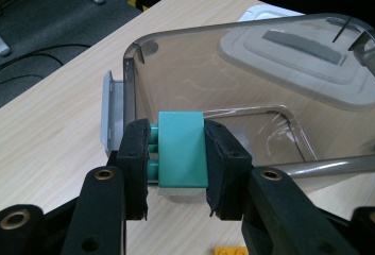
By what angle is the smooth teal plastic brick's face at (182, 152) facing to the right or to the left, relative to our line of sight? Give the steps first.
Normal (right, down, forward): (0.10, -0.47, -0.88)
Result: 5 degrees to the right
